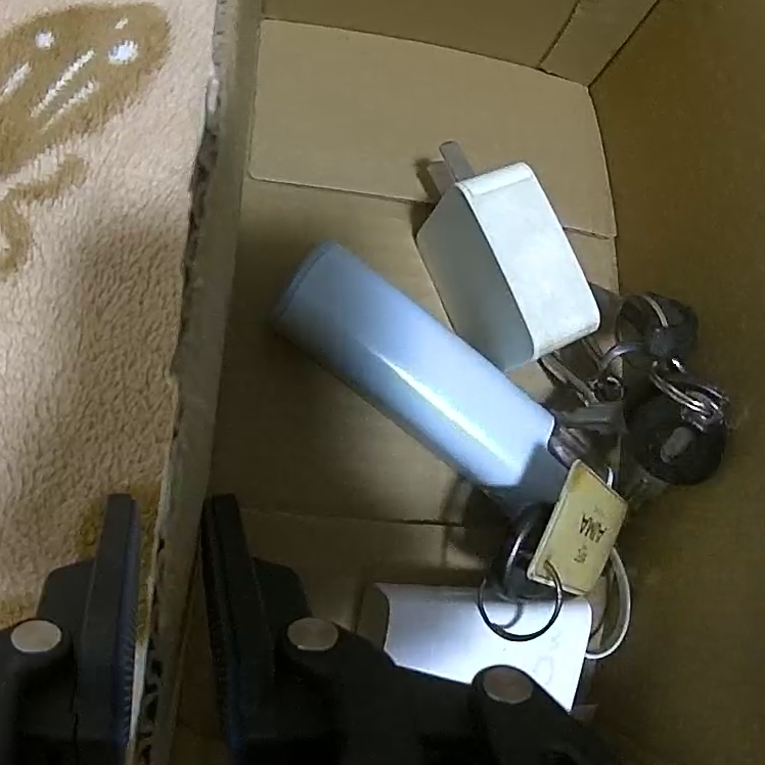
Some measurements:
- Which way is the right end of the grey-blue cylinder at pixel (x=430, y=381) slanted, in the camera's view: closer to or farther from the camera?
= Farther from the camera.
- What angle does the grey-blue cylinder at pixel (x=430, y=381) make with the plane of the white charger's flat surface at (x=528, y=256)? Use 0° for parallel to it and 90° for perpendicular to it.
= 2 deg.
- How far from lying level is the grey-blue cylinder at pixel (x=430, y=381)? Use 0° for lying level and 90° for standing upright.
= 5 deg.
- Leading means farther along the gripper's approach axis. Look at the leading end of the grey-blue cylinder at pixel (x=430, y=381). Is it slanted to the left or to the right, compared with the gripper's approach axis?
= To the left.
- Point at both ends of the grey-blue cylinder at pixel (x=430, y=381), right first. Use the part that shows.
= (x=557, y=498) and (x=296, y=270)
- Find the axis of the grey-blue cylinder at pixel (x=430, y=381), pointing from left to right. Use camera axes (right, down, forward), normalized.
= (0.76, 0.64, 0.11)
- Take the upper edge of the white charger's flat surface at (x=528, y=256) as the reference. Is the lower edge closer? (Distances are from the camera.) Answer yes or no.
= Yes.
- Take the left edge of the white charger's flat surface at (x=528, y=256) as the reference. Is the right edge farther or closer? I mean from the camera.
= Farther.
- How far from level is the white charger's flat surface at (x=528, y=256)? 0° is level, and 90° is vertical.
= 8 deg.
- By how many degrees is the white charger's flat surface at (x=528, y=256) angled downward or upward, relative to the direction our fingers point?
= Upward by 23 deg.
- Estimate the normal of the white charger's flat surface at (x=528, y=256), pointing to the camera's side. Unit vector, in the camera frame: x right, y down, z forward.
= (0.18, -0.09, -0.98)
